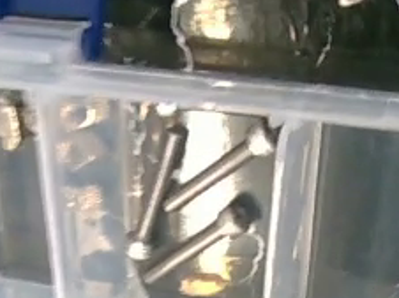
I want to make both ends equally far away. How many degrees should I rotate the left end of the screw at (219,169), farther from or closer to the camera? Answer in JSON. {"turn": "closer", "degrees": 23}
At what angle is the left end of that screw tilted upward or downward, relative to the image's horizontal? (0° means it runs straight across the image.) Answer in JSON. {"direction": "down", "degrees": 36}
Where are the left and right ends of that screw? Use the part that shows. (164,209) and (277,128)
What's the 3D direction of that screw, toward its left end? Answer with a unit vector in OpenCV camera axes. (-0.75, 0.53, 0.39)
